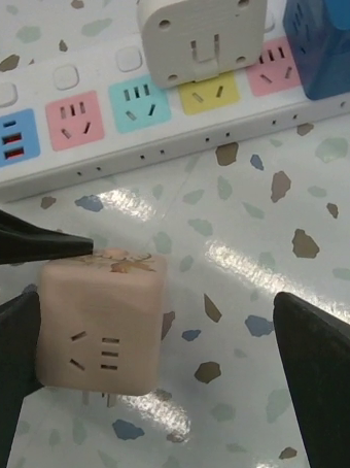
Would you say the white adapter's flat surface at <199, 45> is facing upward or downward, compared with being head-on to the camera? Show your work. Normal (right, down, forward): x=0.21, y=0.89, z=-0.39
Result: Down.
